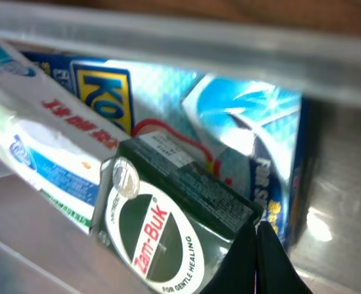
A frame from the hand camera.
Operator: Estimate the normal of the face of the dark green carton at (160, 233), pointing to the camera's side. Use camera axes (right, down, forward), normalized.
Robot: (-0.60, 0.18, -0.78)
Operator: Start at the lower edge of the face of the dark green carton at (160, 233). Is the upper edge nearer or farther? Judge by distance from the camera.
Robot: nearer
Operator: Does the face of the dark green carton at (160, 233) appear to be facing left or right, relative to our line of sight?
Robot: left
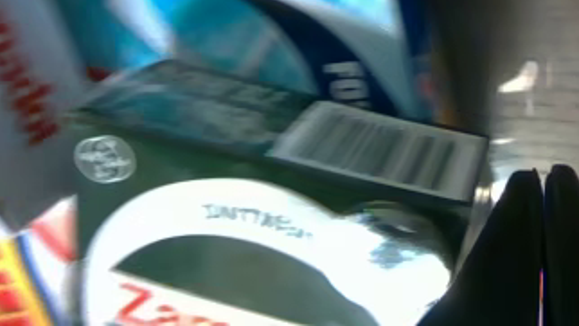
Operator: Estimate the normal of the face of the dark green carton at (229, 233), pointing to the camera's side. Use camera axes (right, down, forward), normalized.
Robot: (-0.42, 0.42, -0.81)
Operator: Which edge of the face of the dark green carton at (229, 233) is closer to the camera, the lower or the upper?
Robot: the upper edge
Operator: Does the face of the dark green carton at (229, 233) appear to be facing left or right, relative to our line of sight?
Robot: left
